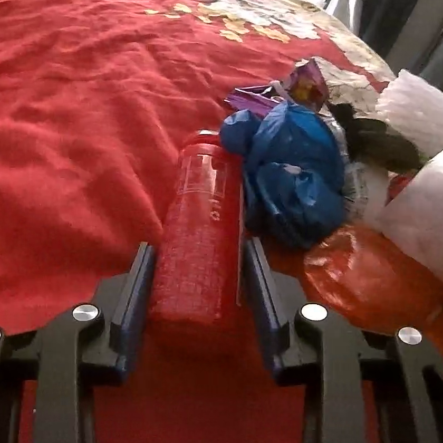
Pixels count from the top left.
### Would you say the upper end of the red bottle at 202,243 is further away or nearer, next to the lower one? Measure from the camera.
further away

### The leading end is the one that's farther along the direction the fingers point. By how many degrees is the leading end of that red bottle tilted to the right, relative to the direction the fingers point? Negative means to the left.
7

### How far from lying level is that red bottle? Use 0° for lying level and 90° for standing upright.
5 deg

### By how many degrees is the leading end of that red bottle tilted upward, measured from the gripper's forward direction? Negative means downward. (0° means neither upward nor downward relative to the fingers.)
28

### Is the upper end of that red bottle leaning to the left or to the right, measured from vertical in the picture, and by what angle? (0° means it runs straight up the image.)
7 deg to the right

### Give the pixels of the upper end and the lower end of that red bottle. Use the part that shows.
214,131 and 188,354

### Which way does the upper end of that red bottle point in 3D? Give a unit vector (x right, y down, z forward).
x=0.05, y=-0.77, z=0.63

